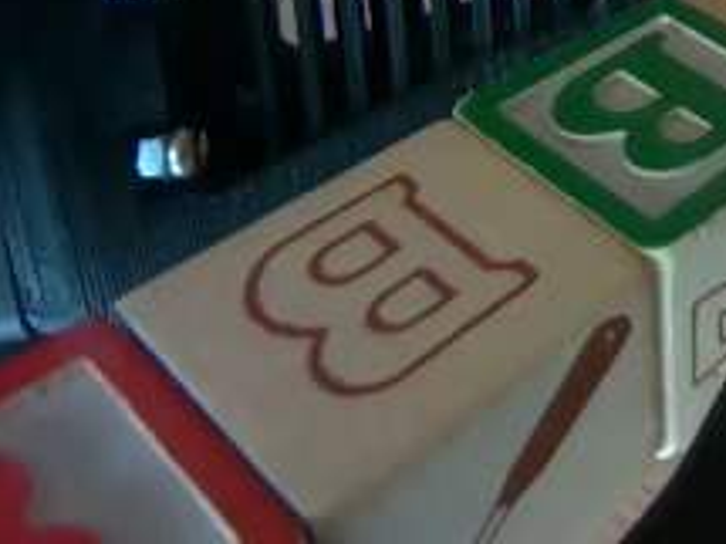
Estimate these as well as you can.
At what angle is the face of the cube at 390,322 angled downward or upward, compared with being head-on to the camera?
Up by 40°
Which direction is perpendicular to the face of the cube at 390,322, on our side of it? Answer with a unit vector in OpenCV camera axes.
(-0.14, -0.67, -0.73)
